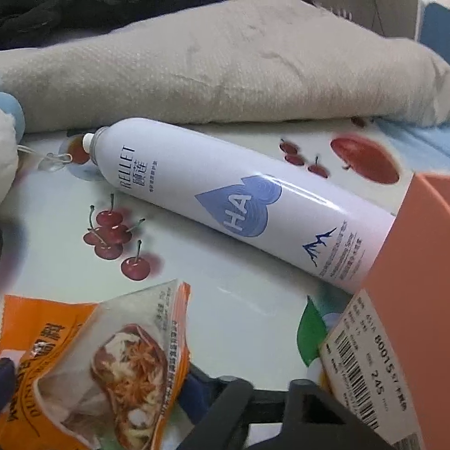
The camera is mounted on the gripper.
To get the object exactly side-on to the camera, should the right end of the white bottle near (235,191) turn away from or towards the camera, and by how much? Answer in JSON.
{"turn": "away", "degrees": 9}
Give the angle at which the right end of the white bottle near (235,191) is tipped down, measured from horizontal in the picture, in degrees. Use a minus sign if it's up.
23
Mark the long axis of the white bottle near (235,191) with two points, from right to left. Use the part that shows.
(377,263) and (83,140)
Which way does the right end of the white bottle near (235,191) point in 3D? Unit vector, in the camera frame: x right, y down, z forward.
(0.92, 0.38, -0.12)
